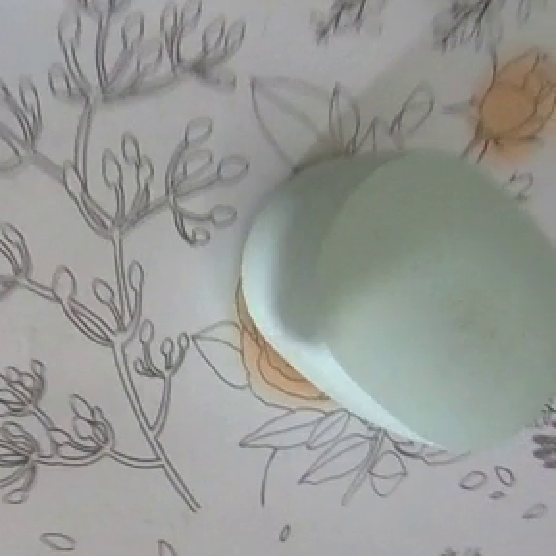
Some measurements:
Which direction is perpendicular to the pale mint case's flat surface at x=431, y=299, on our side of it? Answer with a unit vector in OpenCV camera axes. [0.57, 0.09, -0.82]
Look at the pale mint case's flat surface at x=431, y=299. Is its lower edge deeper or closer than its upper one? Deeper
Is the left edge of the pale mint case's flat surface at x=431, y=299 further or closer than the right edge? Closer
